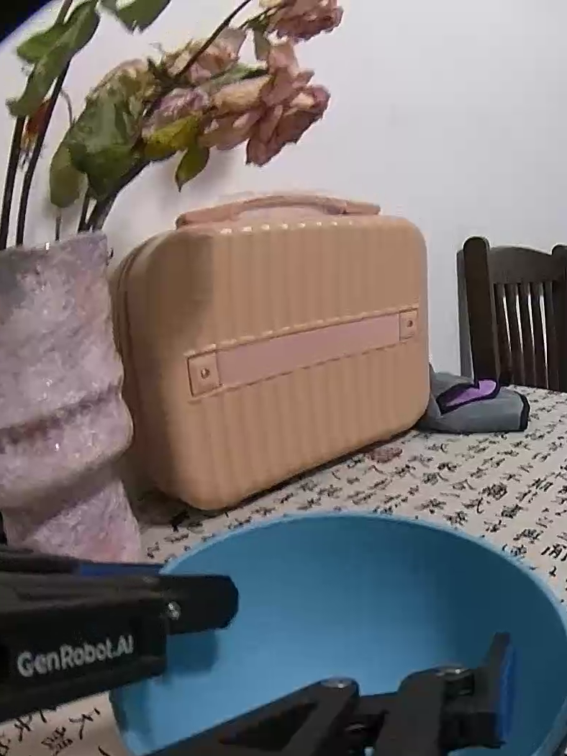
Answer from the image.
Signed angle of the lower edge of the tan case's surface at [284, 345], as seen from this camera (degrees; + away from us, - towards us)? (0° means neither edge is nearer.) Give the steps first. Normal (right, down, forward): (0.55, 0.08, -0.83)
Result: 3
